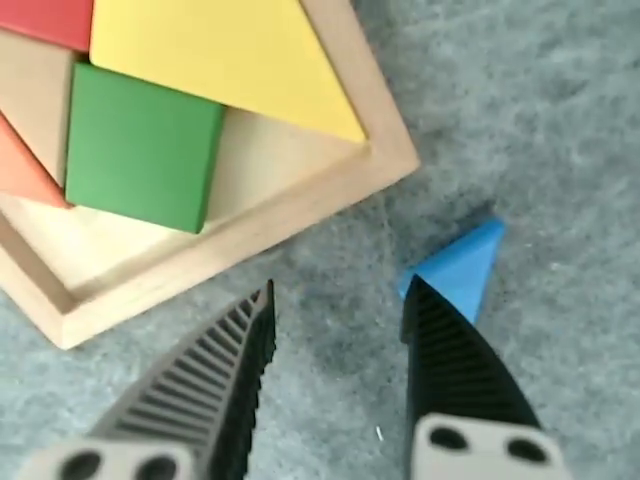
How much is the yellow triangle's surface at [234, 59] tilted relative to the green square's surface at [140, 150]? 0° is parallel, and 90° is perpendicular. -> 2 degrees.
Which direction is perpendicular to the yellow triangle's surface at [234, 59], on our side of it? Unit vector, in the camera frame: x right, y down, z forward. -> x=0.01, y=0.38, z=-0.92
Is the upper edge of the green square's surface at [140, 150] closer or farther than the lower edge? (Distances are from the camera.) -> Closer.
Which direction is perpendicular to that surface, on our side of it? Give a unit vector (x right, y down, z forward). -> x=-0.01, y=0.36, z=-0.93
